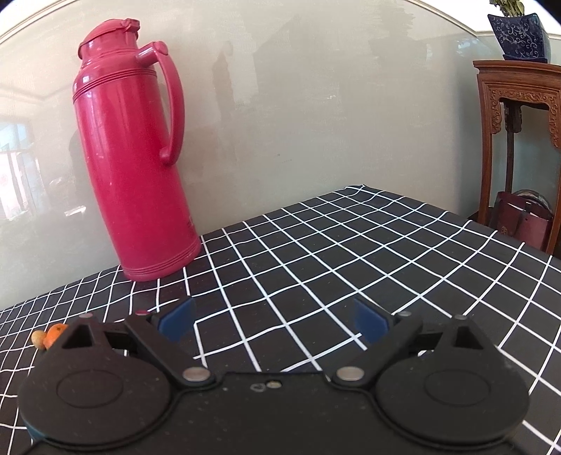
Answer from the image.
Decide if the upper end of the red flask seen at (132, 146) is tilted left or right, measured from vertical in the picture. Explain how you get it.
Ends: upper (118, 17); lower (168, 274)
Result: left
